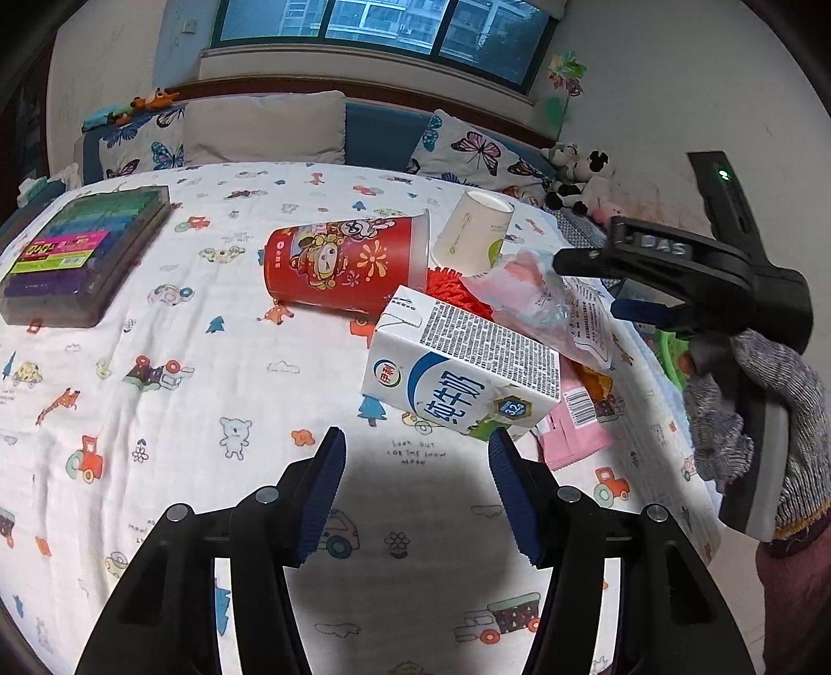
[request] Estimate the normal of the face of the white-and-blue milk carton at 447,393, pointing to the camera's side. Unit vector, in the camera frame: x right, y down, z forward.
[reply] x=-0.31, y=0.63, z=-0.71
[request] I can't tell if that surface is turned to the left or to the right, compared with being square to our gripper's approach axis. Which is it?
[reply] to the left
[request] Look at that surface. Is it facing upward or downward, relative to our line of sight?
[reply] downward
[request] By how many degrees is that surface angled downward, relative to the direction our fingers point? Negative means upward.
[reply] 29
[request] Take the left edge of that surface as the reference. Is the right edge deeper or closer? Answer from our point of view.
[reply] closer
